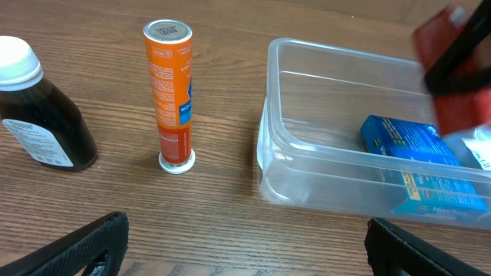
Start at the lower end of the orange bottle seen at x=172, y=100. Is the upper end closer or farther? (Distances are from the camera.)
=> Closer.
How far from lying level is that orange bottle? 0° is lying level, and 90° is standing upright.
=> 89°.
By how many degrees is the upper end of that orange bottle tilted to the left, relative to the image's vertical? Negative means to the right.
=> 4
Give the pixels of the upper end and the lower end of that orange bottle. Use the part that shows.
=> x=166, y=19 and x=178, y=173
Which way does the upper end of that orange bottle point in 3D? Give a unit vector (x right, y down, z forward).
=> x=0.17, y=-0.61, z=-0.77
